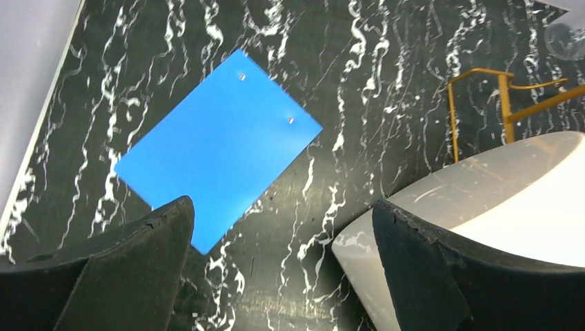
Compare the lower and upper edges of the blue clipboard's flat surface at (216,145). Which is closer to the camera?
the lower edge
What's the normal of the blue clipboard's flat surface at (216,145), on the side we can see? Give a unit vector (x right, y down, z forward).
x=0.21, y=-0.15, z=-0.97
